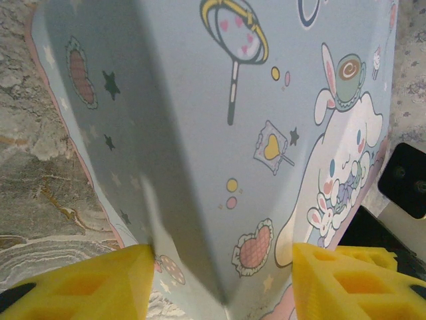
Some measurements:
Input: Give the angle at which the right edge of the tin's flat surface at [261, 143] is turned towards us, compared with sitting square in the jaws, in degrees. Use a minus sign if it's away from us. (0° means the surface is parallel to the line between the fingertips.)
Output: -43
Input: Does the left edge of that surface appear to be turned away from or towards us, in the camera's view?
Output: towards
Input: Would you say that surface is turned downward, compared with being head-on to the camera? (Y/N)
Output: Y
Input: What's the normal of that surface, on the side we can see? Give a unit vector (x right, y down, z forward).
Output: [0.68, 0.15, -0.72]
